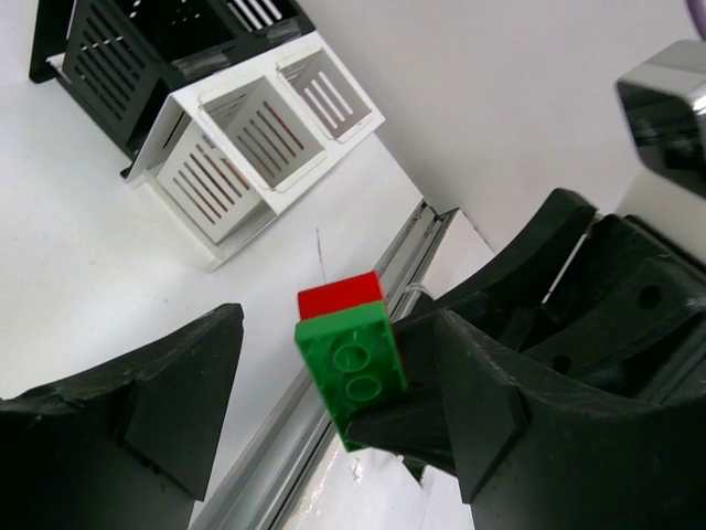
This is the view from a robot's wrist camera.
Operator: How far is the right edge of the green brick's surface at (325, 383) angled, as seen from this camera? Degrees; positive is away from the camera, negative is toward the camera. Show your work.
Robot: Normal (right, down, forward): x=0.09, y=0.53, z=-0.85
Result: 4
